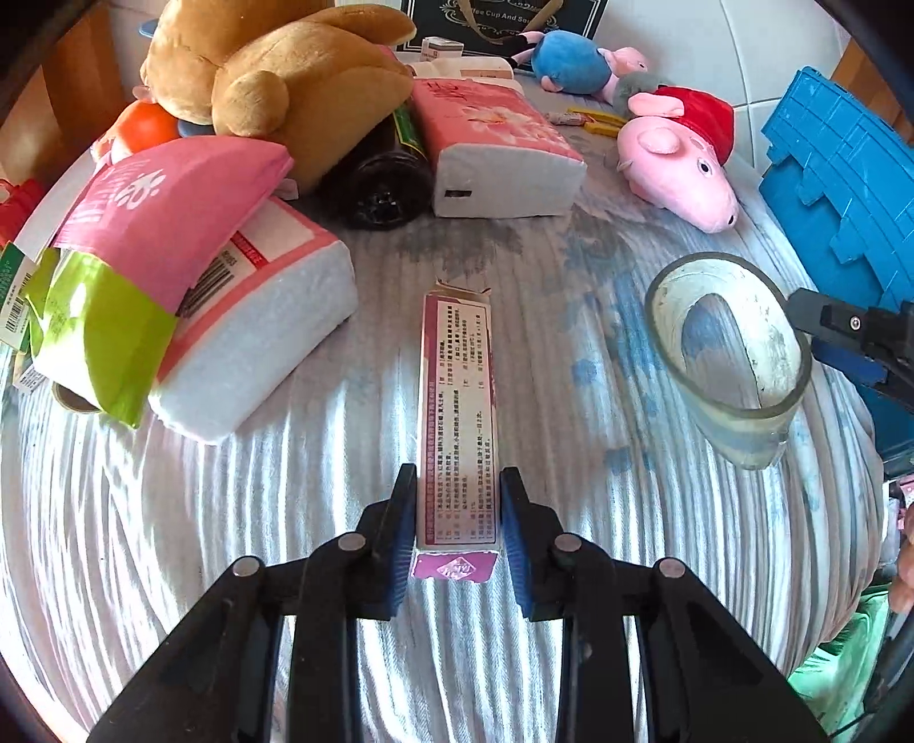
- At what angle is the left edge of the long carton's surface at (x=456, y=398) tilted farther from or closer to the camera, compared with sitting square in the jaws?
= 11° closer
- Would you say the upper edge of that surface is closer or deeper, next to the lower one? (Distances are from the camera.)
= Deeper
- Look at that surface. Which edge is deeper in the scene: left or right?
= Right
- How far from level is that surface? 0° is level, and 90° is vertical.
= 7°
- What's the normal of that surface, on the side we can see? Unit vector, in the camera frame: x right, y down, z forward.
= x=0.22, y=-0.50, z=-0.84
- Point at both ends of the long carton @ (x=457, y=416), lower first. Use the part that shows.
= (x=460, y=550) and (x=455, y=283)
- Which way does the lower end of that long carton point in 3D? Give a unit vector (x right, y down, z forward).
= x=0.02, y=0.87, z=-0.50
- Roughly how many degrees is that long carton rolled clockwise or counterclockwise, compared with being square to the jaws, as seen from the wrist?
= 1° CCW
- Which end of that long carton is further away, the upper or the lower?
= Upper
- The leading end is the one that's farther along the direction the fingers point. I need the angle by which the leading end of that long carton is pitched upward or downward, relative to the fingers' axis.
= 47° up
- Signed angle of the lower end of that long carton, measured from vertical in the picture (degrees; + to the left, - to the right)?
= -1
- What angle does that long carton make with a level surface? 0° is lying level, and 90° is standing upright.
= 5°
